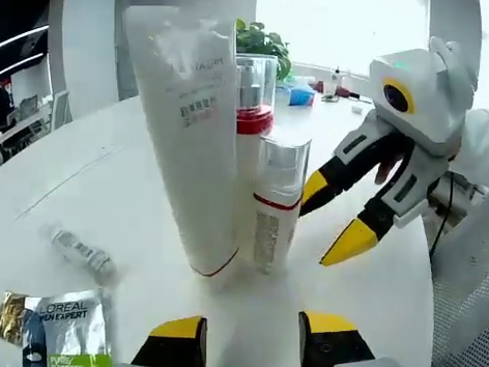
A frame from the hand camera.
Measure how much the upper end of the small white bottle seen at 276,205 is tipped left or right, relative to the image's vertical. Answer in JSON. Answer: {"direction": "right", "degrees": 8}
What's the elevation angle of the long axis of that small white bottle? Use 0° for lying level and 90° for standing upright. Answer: 85°
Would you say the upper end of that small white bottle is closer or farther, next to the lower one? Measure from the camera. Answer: closer
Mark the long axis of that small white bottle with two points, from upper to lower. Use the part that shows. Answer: 284,138 and 266,272
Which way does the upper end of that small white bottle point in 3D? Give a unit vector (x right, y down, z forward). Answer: x=0.03, y=-0.88, z=-0.48
